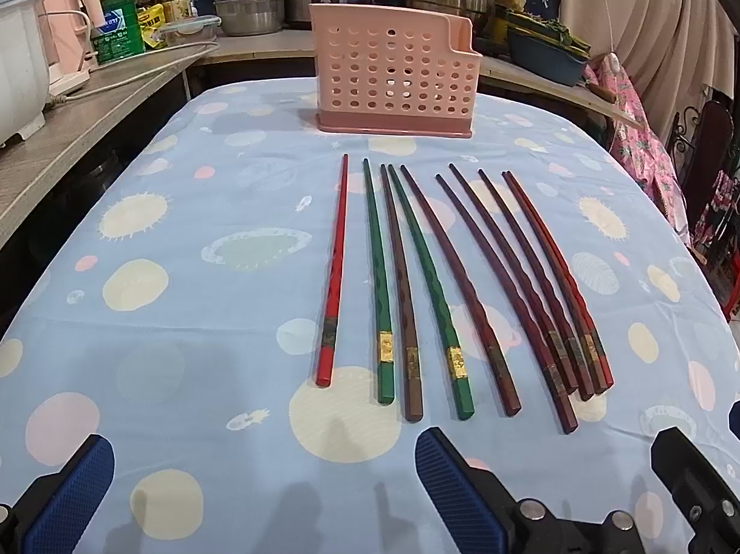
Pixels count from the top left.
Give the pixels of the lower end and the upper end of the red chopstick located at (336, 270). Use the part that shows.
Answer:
(322, 387) and (345, 153)
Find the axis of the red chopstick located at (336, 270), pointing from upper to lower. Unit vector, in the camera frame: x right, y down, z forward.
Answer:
[-0.01, 0.70, -0.71]
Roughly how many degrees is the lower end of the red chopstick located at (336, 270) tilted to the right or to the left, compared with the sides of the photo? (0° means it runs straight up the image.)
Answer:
left by 6 degrees
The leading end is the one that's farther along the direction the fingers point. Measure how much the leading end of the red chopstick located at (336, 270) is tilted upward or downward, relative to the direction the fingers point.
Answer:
up by 38 degrees
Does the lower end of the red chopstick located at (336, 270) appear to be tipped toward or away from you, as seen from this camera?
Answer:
toward
